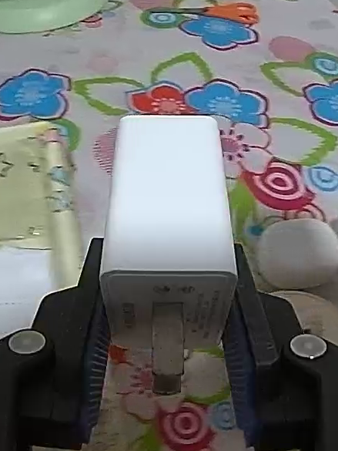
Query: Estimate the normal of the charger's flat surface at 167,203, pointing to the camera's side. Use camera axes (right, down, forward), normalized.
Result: [0.03, -0.58, -0.82]
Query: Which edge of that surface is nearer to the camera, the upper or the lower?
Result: Lower.
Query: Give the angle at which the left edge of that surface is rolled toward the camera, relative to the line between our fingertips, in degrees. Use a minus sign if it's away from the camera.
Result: 0
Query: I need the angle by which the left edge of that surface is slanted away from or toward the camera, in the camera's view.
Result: Toward by 2°.
